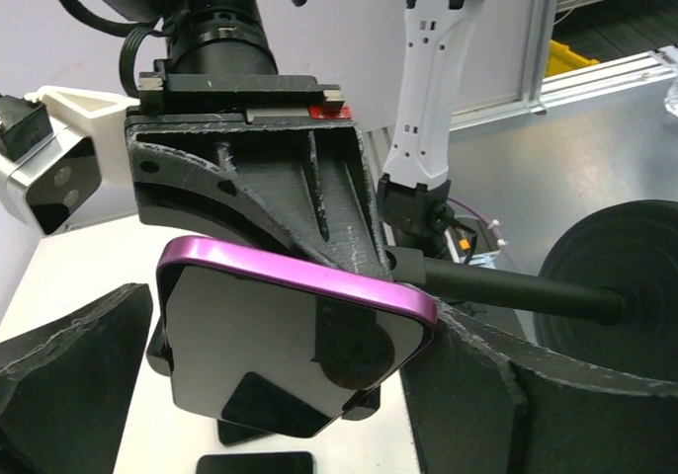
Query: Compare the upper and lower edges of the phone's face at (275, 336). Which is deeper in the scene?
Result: Lower.
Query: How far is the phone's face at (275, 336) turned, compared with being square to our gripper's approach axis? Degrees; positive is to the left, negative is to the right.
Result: 10
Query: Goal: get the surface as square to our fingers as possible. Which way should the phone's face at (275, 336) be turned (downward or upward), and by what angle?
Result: Turn it up by 1 deg.
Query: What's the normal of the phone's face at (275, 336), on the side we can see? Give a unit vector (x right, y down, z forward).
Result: [-0.08, 0.76, -0.64]
